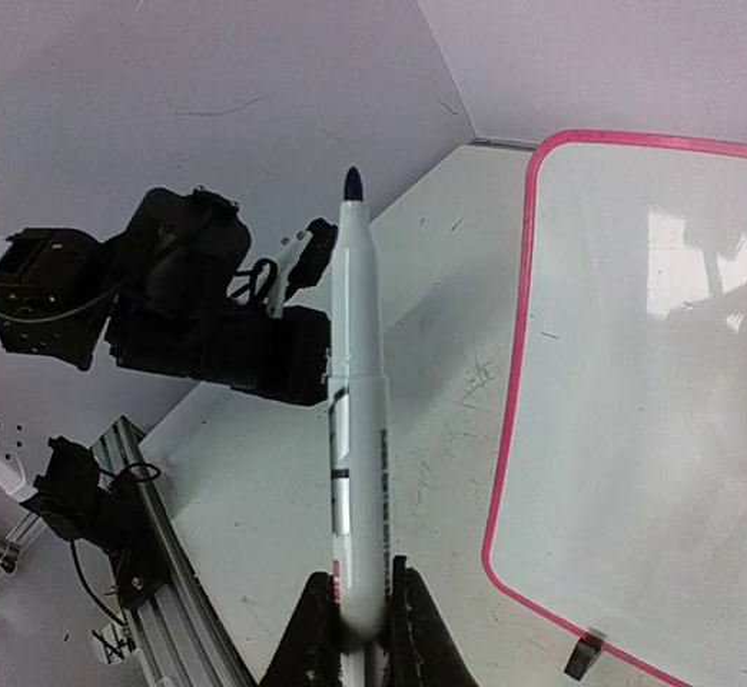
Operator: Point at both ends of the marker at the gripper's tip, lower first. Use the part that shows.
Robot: (365, 686) and (355, 168)
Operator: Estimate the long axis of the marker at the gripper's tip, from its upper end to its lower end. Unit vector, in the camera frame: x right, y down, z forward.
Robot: [0.02, 0.99, -0.12]
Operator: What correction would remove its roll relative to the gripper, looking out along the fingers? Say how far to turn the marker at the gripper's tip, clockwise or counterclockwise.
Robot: turn it clockwise by 1°
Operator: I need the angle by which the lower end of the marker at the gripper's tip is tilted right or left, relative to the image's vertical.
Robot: right by 1°
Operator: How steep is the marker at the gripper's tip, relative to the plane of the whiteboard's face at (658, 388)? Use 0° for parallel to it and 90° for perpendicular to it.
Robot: 16°
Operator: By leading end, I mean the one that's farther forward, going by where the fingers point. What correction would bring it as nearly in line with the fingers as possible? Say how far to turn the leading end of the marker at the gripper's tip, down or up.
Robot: turn it down by 56°
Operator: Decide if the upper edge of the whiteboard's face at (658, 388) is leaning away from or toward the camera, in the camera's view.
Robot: toward
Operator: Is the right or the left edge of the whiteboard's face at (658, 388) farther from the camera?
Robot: left
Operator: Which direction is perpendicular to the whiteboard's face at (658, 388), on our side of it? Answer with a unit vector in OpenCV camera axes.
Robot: [-0.73, 0.22, -0.64]
